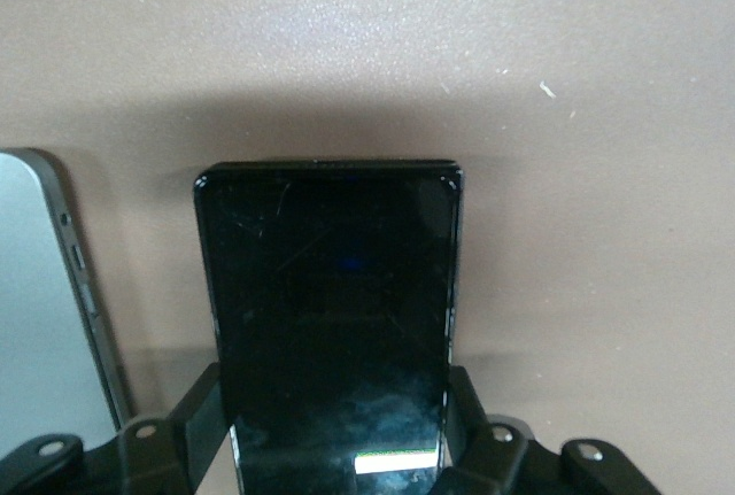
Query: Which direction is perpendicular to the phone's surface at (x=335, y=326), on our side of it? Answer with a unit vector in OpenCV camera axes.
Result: (0.02, 0.39, -0.92)
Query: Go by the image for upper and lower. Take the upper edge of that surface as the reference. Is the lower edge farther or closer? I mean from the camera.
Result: Farther
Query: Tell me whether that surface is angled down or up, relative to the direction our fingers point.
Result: Down
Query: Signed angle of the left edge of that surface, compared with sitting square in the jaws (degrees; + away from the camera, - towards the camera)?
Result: -1
